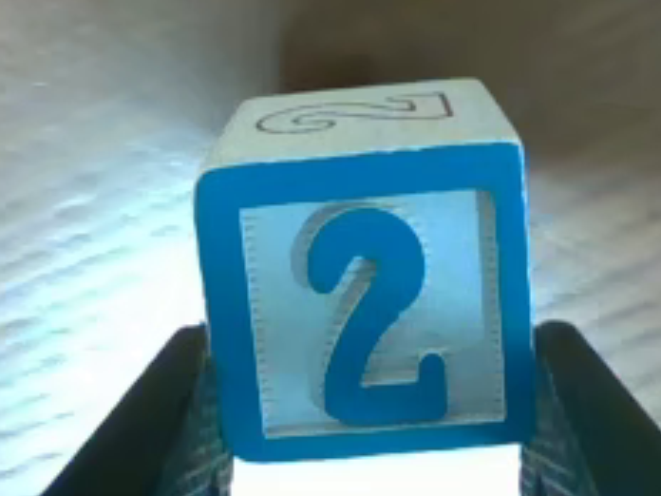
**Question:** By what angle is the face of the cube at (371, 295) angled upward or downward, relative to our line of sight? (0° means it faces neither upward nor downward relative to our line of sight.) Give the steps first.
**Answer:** Normal (right, down, forward): (-0.07, 0.32, -0.95)
Result: 21 degrees downward.

